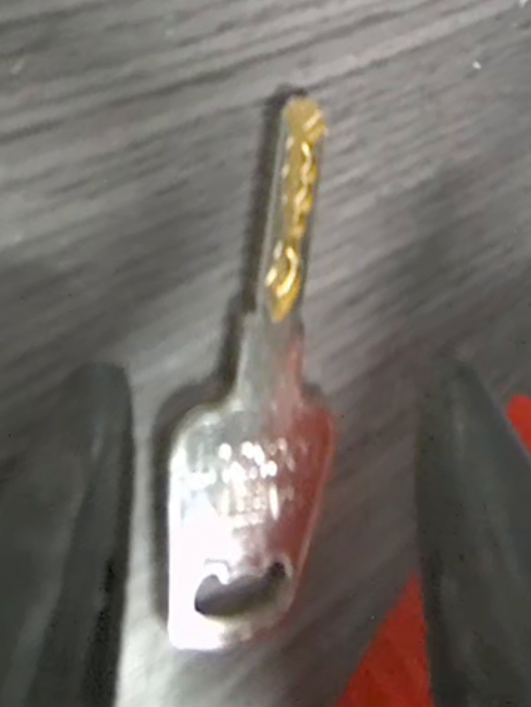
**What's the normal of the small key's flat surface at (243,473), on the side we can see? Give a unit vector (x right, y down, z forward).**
[0.67, 0.15, -0.73]

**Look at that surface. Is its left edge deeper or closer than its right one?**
Closer.

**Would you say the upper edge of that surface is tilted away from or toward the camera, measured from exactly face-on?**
Toward.

